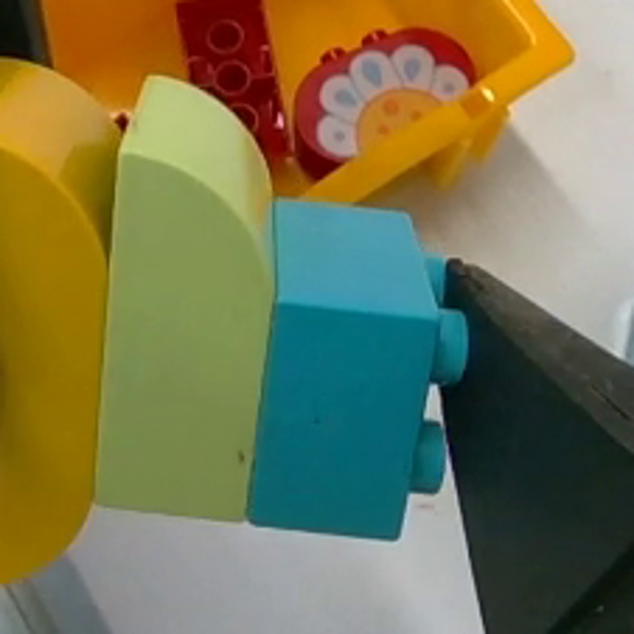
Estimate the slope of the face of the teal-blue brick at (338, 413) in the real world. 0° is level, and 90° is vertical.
30 degrees.
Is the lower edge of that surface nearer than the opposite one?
No.
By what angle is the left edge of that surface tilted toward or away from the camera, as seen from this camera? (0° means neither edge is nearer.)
3 degrees toward the camera.
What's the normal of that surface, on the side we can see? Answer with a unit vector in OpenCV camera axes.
(0.03, 0.36, -0.93)
